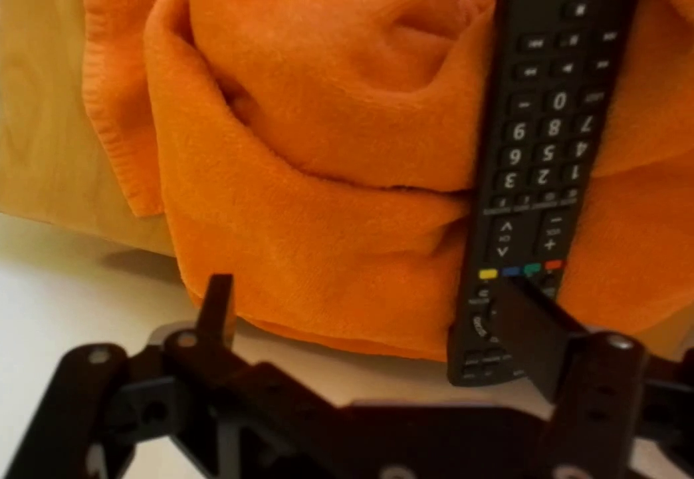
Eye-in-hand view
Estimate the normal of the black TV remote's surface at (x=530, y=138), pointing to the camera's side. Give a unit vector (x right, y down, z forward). (0.22, 0.48, -0.85)
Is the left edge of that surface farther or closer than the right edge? Closer
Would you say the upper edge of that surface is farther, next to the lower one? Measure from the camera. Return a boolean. False
